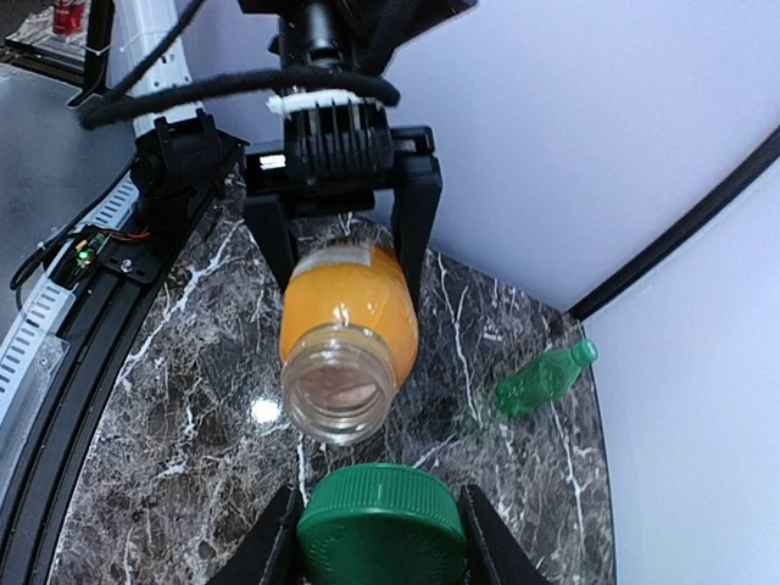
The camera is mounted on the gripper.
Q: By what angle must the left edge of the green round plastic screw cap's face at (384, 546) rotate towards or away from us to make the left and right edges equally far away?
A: Turn it 1° towards us
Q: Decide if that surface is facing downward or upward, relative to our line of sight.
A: Down
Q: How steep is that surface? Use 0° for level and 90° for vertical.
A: 56°
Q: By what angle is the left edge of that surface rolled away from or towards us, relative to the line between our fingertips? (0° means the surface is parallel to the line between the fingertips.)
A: 1° away
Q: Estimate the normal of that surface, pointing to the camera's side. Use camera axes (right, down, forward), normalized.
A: x=0.01, y=0.23, z=-0.97
